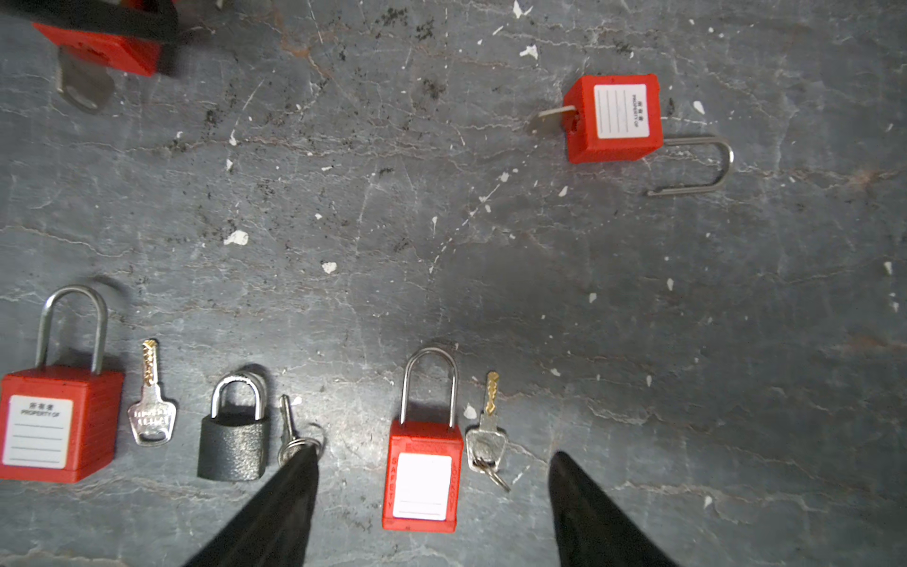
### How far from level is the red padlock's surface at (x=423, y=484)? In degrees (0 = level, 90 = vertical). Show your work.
Normal (right, down, forward): [0.13, -0.02, -0.99]
Up: [0.14, -0.01, -0.99]
Result: 0 degrees

